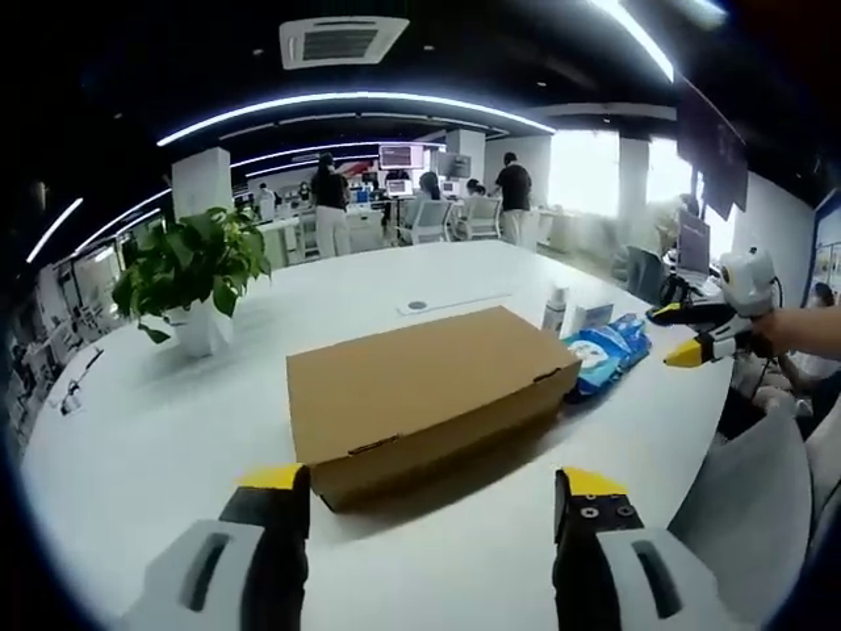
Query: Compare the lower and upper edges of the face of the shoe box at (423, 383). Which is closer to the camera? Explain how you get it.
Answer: Normal (right, down, forward): [-0.03, -0.89, -0.45]
Result: lower
